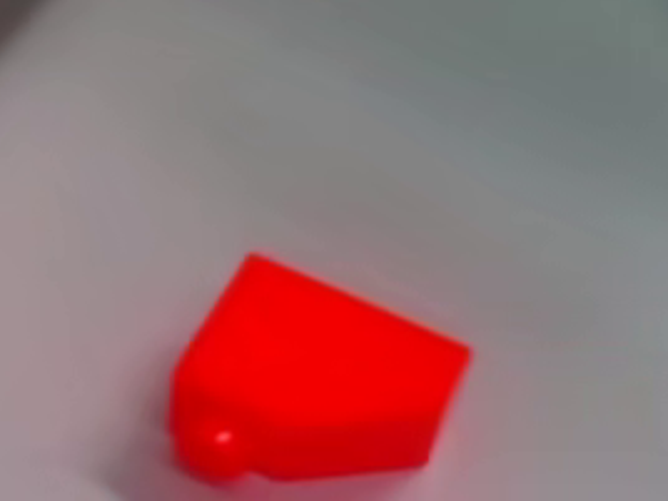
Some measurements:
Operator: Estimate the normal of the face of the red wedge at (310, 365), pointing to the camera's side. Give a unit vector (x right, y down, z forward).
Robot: x=0.06, y=-0.49, z=-0.87
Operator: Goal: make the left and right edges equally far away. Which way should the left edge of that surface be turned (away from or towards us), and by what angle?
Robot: turn it away from us by 3 degrees
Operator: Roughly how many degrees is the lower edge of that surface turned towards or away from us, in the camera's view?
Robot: towards by 25 degrees
